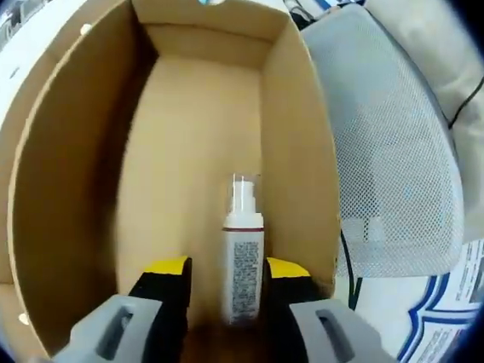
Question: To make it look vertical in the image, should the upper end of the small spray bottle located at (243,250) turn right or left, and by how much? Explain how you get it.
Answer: Ends: upper (243,174); lower (241,325)
Result: Turn it 1 degree left

